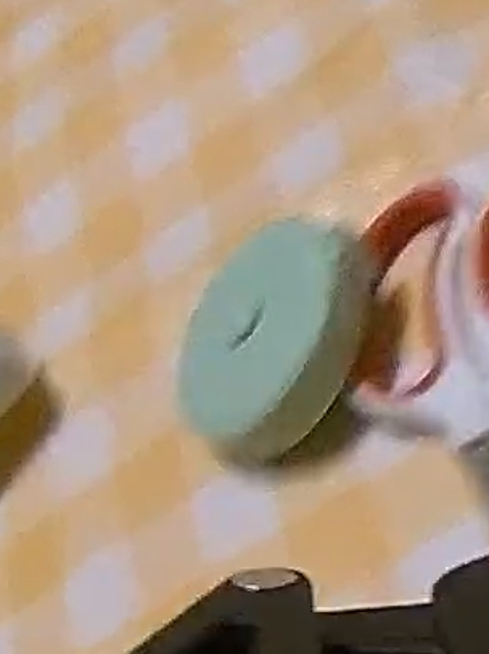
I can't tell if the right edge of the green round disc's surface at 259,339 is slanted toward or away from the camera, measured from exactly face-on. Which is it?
toward
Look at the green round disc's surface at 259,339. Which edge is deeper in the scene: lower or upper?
upper
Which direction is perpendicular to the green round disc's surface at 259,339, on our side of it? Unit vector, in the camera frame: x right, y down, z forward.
(-0.72, -0.39, -0.58)
